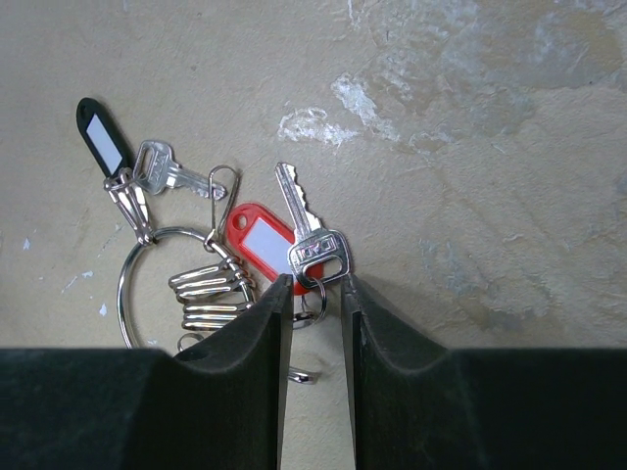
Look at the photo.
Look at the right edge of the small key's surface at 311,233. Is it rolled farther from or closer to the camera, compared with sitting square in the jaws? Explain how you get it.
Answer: Normal (right, down, forward): (-0.38, 0.04, -0.92)
Line between the fingertips: (1.00, -0.01, -0.02)
Result: closer
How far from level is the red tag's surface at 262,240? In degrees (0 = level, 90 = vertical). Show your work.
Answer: Normal (right, down, forward): (-0.37, 0.07, -0.93)
Up: (-0.40, 0.09, -0.91)
Result: 2 deg
